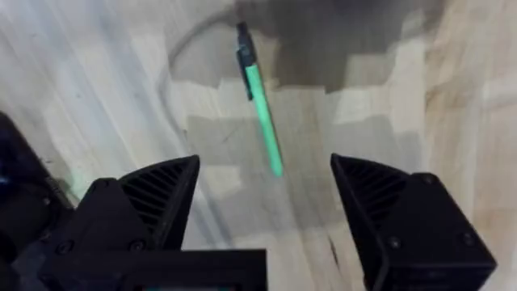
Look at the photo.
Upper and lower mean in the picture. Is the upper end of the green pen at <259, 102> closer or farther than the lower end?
closer
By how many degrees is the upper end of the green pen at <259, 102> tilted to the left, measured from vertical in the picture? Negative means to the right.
16
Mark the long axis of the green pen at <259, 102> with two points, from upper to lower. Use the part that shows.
<237, 23> and <280, 175>
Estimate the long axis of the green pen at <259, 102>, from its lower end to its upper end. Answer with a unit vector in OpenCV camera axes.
(-0.26, -0.86, -0.44)
